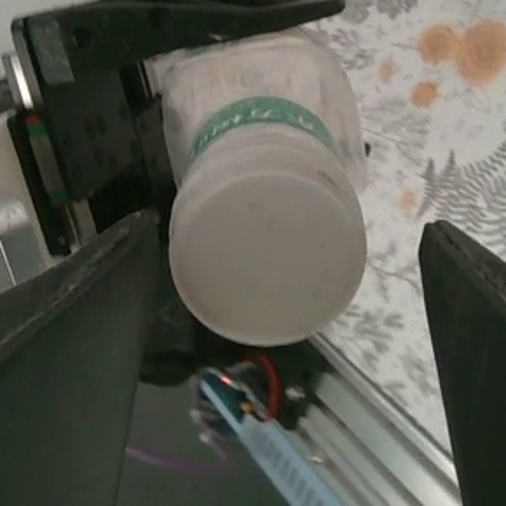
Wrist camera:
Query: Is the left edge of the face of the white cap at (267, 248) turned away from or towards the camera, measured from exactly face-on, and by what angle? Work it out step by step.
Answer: Normal (right, down, forward): (-0.06, 0.37, -0.93)
Result: Away by 3°
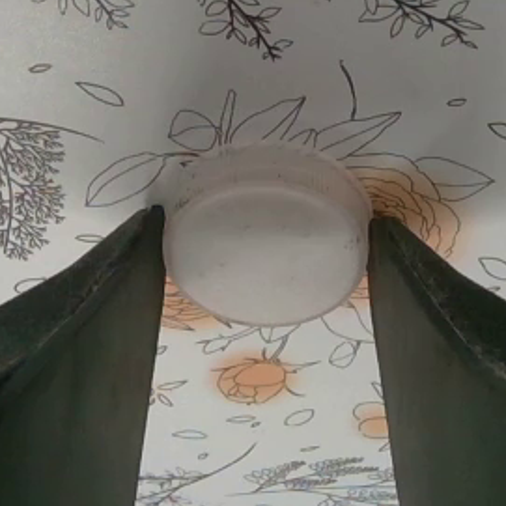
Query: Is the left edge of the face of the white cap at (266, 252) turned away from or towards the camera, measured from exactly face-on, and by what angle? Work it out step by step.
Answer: Normal (right, down, forward): (-0.04, 0.66, -0.75)
Result: Away by 2°
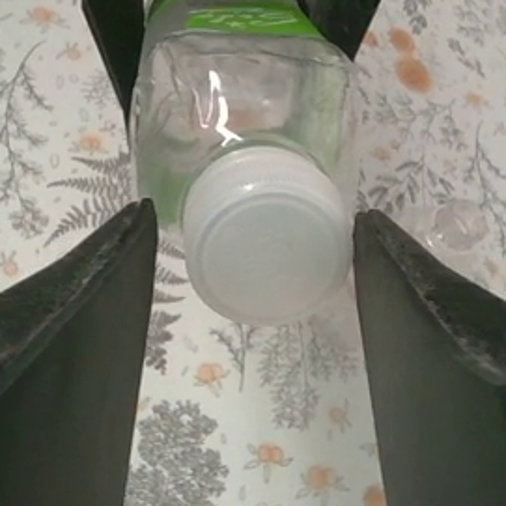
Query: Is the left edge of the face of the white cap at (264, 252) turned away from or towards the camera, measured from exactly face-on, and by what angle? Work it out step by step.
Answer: Normal (right, down, forward): (0.10, 0.46, -0.88)
Result: Towards by 7°
